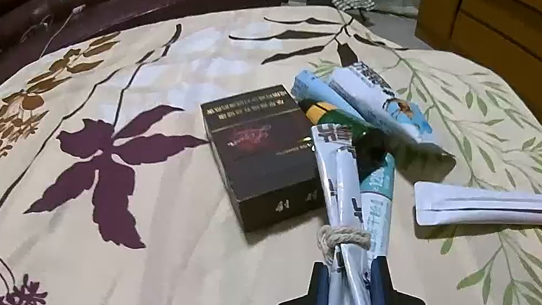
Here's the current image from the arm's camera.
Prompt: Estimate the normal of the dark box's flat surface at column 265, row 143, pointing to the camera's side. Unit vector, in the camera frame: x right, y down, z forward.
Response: [-0.06, -0.75, -0.66]

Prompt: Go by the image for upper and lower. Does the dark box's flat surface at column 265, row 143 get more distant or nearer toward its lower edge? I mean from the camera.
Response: Nearer.

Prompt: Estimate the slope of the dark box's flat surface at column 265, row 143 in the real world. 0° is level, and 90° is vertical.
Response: 1°.

